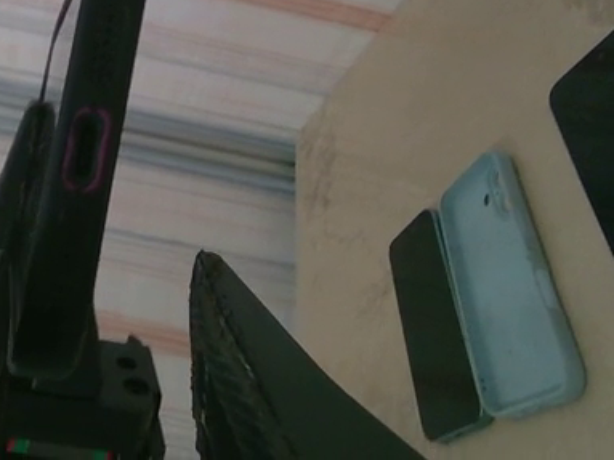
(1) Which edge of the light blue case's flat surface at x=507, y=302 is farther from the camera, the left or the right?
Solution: Left
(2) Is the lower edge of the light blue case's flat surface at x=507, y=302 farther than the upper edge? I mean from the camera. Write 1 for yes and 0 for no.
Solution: 0
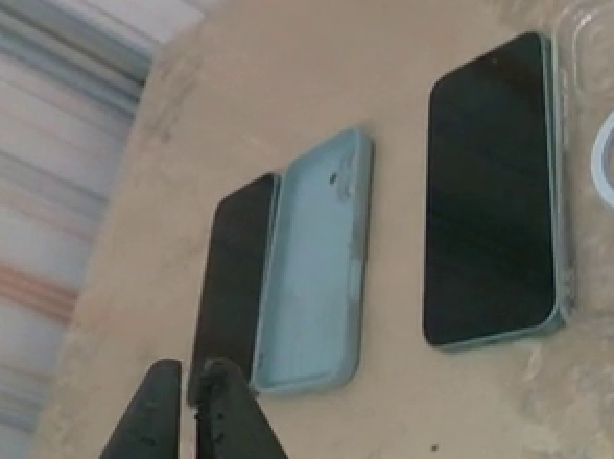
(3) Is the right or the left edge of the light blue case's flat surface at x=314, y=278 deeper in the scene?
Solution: Left
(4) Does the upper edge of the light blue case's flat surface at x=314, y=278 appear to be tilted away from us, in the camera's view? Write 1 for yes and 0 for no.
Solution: 1
